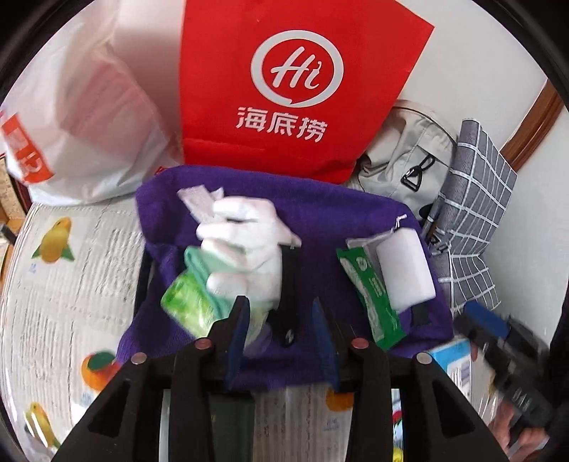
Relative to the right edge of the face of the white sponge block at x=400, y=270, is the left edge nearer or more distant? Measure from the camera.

more distant

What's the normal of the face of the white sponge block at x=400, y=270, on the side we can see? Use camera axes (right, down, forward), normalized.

x=-0.89, y=-0.06, z=-0.45

